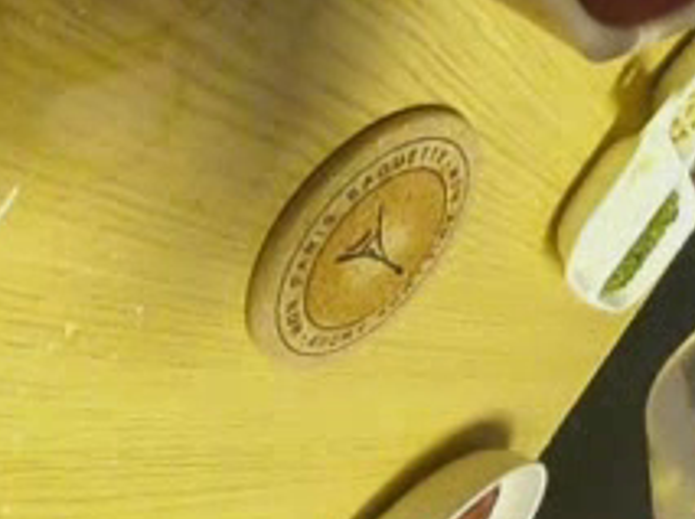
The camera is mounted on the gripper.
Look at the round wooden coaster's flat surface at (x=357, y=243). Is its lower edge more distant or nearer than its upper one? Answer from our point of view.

More distant

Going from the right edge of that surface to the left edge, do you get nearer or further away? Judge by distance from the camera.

Nearer

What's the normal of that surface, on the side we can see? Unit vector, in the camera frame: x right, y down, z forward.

x=0.71, y=0.44, z=-0.54

